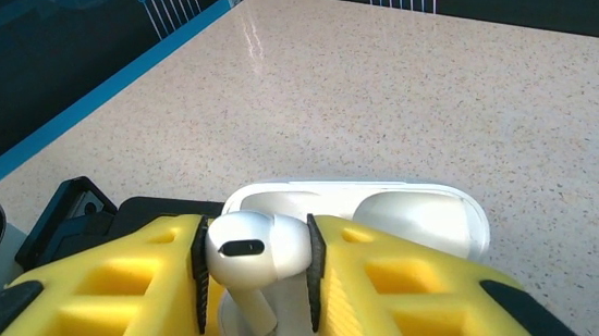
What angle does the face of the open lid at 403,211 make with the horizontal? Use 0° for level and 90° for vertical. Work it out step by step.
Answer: Normal (right, down, forward): (-0.10, 0.16, -0.98)
Up: (-0.19, -0.65, -0.74)
Result: 50°
